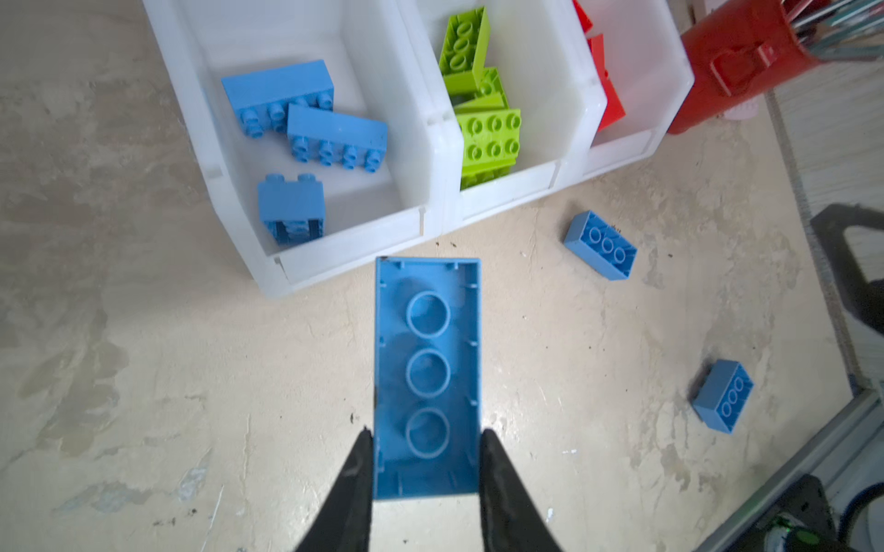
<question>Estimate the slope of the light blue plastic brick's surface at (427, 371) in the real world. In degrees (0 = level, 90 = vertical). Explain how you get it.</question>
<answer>Normal (right, down, forward): (0.17, -0.06, -0.98)
Up: (0.37, -0.09, -0.93)
Result: 12°</answer>
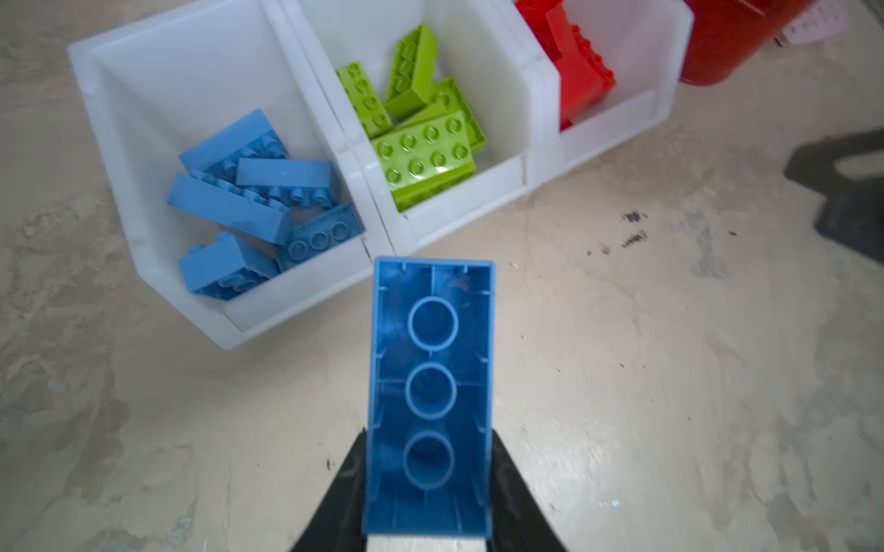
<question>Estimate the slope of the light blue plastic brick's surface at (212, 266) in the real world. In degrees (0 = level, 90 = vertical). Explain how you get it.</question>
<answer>Normal (right, down, forward): (0.11, -0.17, -0.98)
Up: (0.10, -0.20, -0.98)
Result: 2°</answer>
